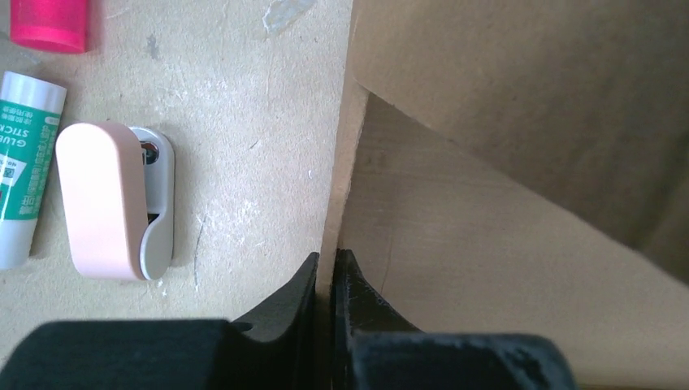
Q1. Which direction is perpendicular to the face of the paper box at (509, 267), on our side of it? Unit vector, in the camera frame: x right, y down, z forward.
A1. x=0.04, y=0.13, z=-0.99

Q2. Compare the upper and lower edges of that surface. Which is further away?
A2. Lower.

